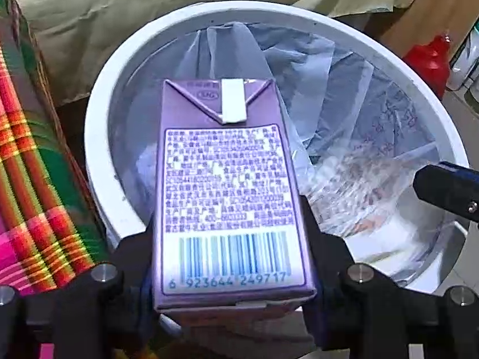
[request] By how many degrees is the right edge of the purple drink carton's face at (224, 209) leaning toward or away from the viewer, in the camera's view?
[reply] 1° away
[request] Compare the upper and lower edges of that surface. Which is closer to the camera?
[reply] Lower
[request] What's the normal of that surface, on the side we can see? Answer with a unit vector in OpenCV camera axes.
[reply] x=0.05, y=-0.44, z=-0.90
